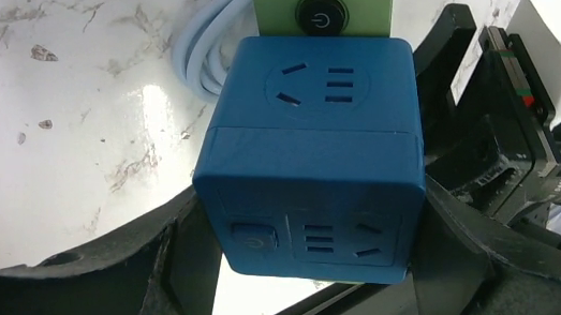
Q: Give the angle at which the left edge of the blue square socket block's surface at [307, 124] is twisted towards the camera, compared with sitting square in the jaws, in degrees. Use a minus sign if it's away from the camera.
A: -1
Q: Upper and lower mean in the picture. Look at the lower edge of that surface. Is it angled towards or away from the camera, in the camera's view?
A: Towards
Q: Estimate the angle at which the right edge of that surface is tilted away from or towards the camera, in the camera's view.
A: Towards by 3 deg
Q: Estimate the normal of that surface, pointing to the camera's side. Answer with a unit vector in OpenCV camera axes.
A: (-0.09, -0.59, -0.80)
